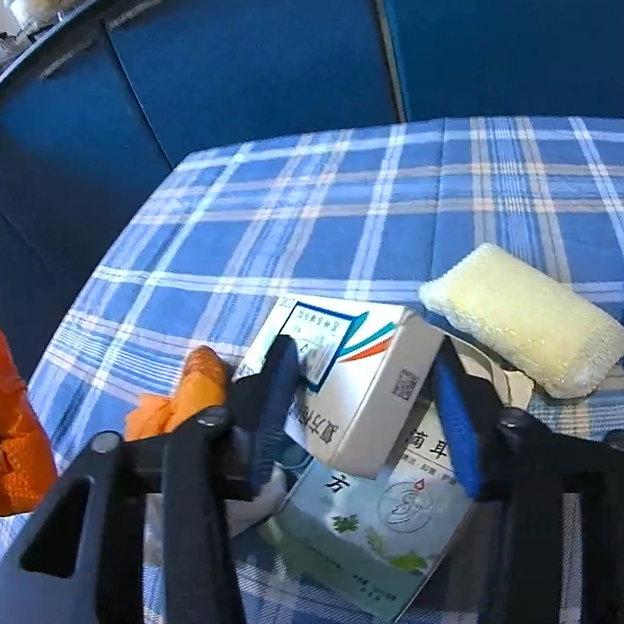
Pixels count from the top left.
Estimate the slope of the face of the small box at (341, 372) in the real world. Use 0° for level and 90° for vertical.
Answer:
27 degrees
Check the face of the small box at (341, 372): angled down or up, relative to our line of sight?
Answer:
up
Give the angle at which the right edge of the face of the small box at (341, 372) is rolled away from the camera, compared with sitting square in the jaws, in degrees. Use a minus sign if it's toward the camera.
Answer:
-40
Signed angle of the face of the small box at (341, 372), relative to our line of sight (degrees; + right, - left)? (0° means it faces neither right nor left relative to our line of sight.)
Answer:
-46
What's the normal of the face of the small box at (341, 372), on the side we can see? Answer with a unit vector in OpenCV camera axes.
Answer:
[-0.71, -0.45, -0.54]
